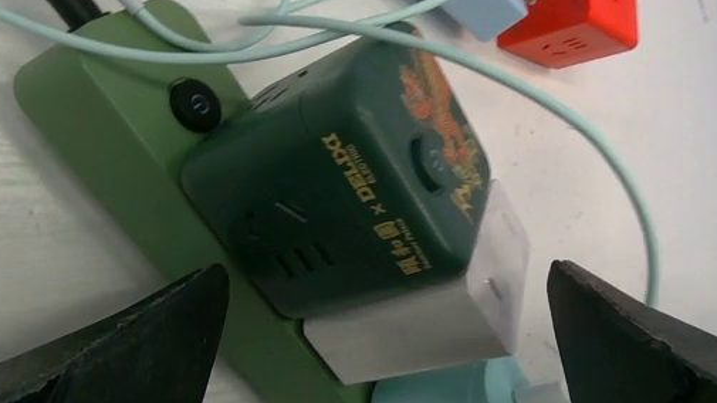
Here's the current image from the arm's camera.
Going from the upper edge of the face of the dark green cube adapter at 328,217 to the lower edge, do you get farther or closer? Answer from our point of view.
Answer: farther
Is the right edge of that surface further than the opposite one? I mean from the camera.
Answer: no
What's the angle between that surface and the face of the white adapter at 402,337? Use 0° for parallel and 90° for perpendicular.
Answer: 3°
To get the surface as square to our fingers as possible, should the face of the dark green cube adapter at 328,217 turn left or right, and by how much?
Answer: turn it 16° right
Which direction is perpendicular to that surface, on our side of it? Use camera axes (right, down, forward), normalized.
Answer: (-0.34, 0.52, -0.78)
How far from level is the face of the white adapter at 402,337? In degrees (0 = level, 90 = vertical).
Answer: 70°
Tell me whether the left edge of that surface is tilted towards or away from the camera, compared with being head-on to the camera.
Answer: away
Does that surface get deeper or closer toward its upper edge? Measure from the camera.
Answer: closer
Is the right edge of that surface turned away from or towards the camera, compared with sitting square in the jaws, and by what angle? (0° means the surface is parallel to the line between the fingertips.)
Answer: 15° towards
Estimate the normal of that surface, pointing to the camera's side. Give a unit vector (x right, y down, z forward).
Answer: (-0.33, 0.56, -0.76)
